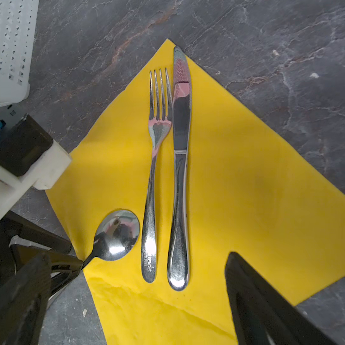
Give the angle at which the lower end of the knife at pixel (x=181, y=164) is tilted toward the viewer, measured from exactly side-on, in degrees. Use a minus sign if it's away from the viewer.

8

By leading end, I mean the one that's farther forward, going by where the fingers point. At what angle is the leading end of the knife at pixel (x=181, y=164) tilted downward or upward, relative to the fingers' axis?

upward by 53 deg

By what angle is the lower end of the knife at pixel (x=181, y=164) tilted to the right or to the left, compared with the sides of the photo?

to the left by 1 deg

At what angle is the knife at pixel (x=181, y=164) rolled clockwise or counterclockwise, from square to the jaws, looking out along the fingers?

clockwise by 4 deg

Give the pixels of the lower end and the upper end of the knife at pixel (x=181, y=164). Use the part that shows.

(x=178, y=290) and (x=183, y=46)

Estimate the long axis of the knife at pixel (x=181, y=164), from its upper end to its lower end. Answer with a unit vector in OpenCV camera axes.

[-0.04, 1.00, -0.07]

